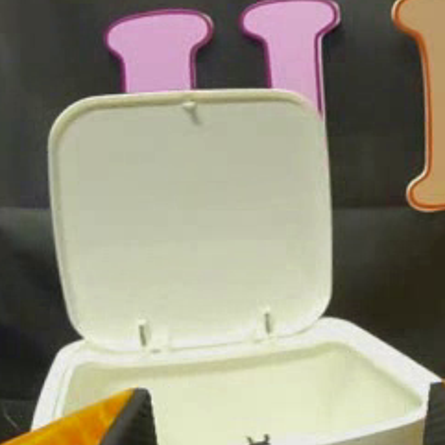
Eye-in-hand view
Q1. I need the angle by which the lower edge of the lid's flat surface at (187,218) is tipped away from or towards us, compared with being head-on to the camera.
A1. Away from us by 14°.

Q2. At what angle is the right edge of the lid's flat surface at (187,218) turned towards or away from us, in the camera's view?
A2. Away from us by 8°.

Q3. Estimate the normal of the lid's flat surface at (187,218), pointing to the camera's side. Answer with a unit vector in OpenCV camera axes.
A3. x=0.19, y=0.24, z=-0.95

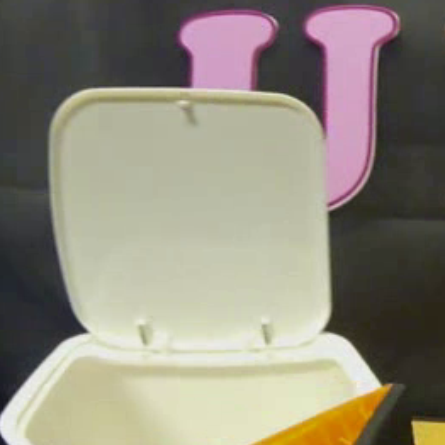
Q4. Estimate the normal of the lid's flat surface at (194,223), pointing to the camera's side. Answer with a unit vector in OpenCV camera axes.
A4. x=-0.02, y=0.25, z=-0.97

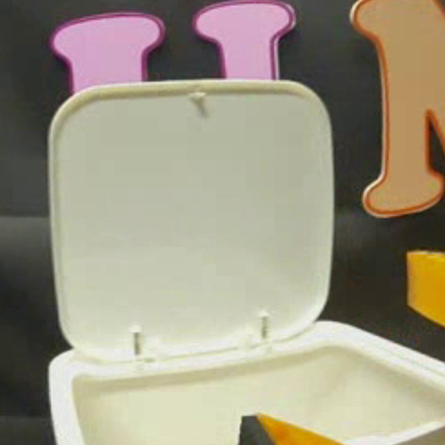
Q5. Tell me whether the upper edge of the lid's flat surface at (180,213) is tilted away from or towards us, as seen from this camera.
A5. Towards us.

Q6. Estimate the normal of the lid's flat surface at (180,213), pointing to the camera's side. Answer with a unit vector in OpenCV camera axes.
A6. x=0.36, y=0.21, z=-0.91

